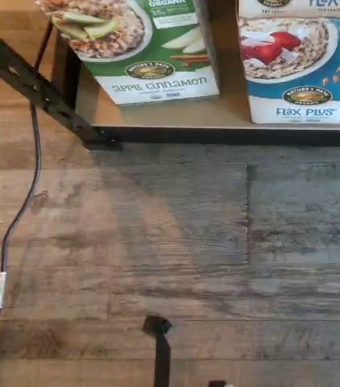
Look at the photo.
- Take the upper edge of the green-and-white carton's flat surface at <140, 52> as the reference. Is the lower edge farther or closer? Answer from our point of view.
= farther
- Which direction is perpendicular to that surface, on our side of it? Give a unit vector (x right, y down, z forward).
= (0.04, 0.96, -0.27)
